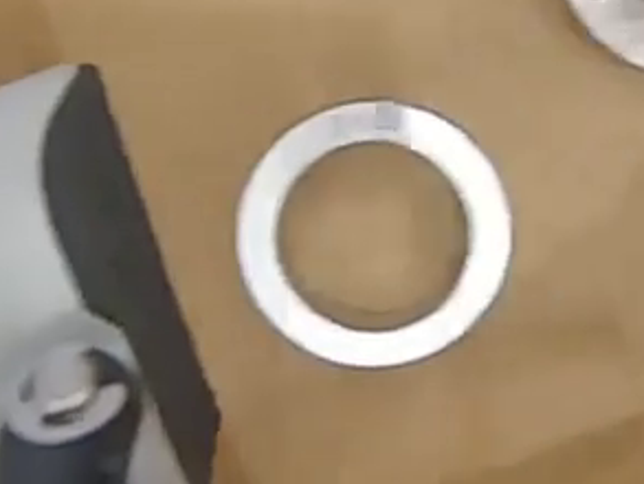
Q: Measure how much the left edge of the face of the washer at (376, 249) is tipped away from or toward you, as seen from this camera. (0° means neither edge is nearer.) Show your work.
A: Normal (right, down, forward): [-0.06, 0.17, -0.98]
Result: 1° away from me
